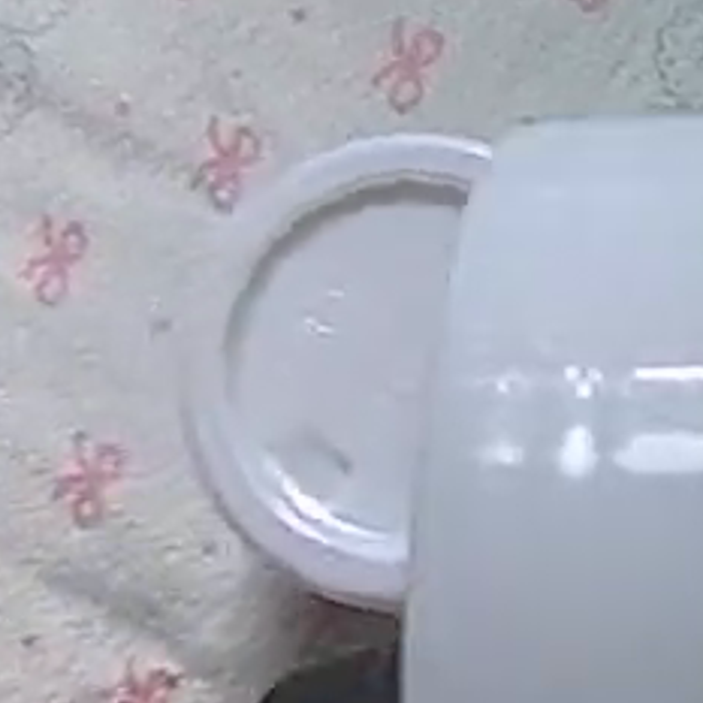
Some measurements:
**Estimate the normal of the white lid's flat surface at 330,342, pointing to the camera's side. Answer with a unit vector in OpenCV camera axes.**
x=-0.26, y=-0.20, z=-0.94

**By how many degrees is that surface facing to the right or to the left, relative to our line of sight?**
To the left by 16°.

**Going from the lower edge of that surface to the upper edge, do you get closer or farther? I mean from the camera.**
Farther.

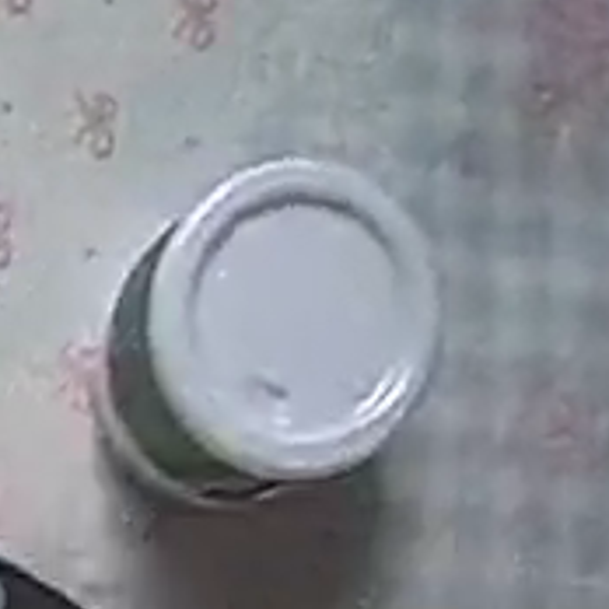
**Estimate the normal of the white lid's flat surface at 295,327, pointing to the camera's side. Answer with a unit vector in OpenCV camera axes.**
x=0.34, y=-0.20, z=-0.92

